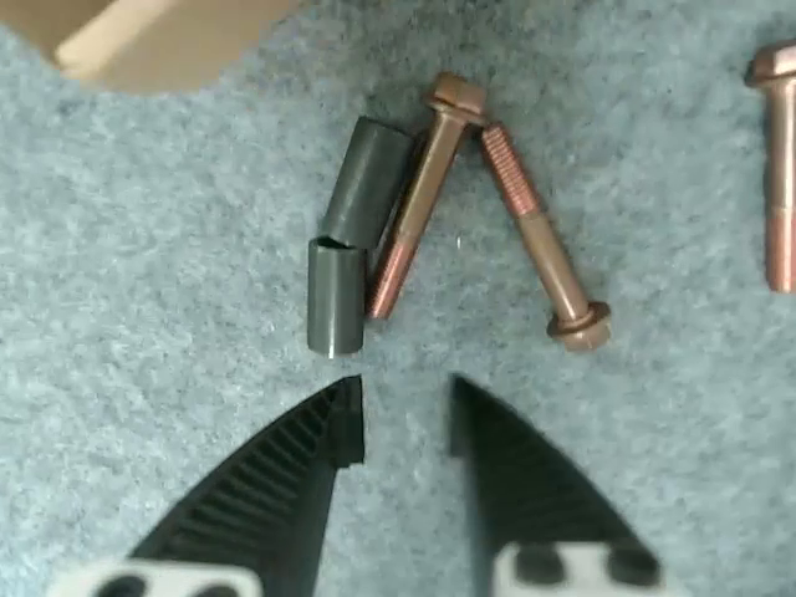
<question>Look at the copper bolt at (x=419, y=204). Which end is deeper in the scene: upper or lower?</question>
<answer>lower</answer>
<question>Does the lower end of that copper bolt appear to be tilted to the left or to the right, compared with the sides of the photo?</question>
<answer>left</answer>
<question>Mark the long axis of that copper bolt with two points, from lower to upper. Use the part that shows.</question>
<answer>(x=374, y=318) and (x=468, y=80)</answer>
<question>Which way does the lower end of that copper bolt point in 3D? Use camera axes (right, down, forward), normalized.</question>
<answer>(-0.34, 0.85, 0.41)</answer>
